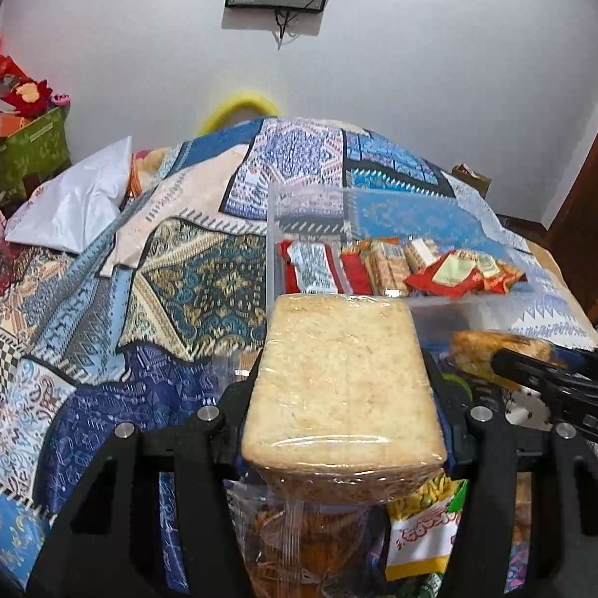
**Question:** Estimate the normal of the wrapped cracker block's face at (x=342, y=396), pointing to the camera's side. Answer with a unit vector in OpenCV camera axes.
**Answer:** (-0.02, -0.79, -0.61)

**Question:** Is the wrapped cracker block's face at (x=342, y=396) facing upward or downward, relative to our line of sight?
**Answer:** upward

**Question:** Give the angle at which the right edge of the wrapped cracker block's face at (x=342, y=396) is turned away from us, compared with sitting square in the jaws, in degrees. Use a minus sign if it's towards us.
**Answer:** 3

